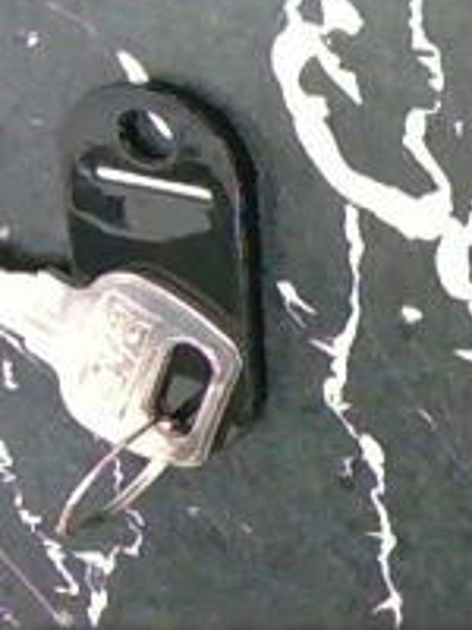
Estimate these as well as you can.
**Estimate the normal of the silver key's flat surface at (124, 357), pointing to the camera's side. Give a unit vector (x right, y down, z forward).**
x=-0.56, y=0.39, z=-0.73

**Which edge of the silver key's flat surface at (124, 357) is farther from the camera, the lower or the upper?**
The lower edge

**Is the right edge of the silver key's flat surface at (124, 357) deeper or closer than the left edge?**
Closer

